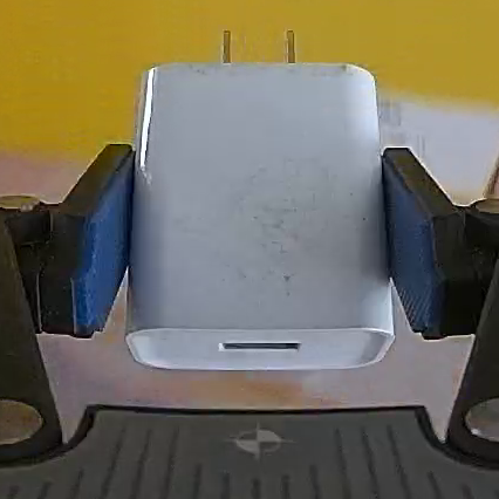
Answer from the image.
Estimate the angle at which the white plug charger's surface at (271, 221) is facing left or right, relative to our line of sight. Right by 2 degrees.
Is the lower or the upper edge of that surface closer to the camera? The lower edge.
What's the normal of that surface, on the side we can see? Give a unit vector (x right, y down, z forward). x=0.01, y=-0.35, z=-0.94
